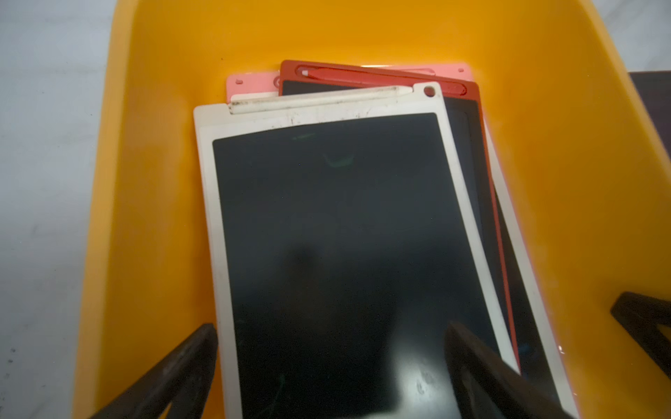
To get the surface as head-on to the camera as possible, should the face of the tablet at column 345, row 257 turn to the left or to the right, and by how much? turn it 11° to the left
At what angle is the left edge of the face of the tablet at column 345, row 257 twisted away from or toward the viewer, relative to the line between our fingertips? 8° toward the viewer
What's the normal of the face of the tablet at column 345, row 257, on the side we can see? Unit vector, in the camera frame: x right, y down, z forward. [0.14, -0.17, -0.97]
